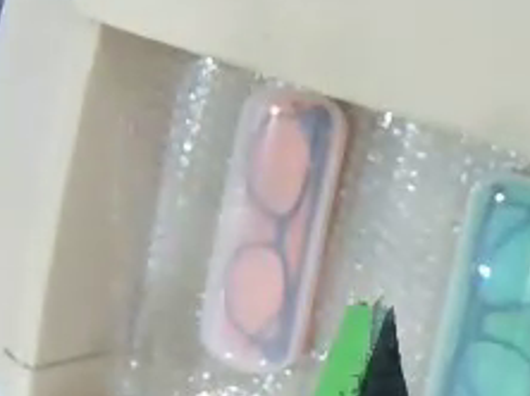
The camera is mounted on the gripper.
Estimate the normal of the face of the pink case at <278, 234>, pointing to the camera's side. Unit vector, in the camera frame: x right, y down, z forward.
[-0.44, 0.02, -0.90]
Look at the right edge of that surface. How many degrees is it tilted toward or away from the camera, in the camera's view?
25° toward.
